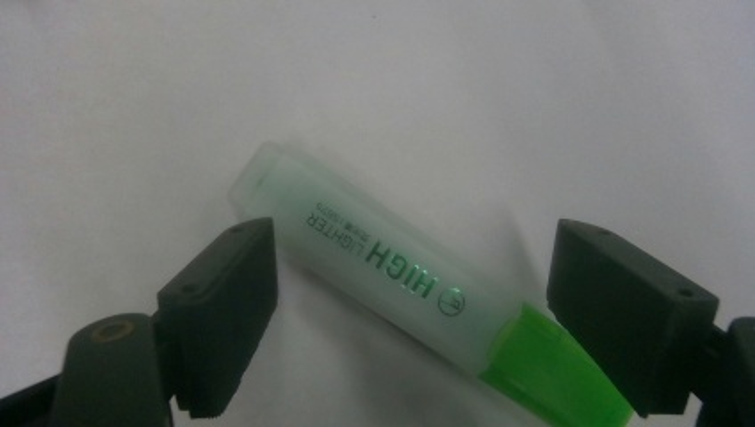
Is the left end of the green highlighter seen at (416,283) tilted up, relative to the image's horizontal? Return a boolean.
True
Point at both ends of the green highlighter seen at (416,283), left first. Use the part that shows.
(246,166) and (623,426)
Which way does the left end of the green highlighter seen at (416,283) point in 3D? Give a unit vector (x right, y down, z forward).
(-0.82, -0.57, 0.02)
